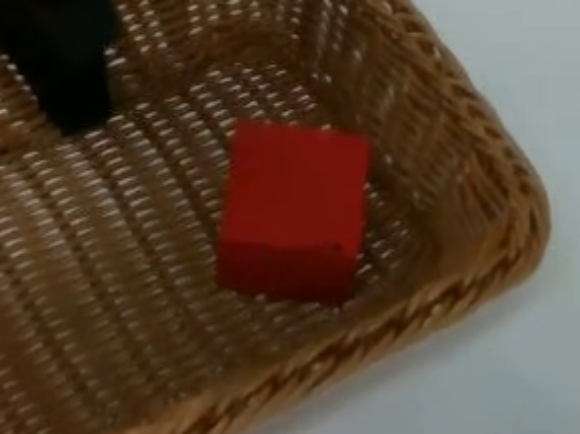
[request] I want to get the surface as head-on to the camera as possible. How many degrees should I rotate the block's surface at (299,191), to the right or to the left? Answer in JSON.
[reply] {"turn": "right", "degrees": 1}
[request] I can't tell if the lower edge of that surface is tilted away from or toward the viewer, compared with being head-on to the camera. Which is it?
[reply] Toward
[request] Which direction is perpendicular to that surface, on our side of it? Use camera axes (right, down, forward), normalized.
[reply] [-0.02, -0.43, -0.90]
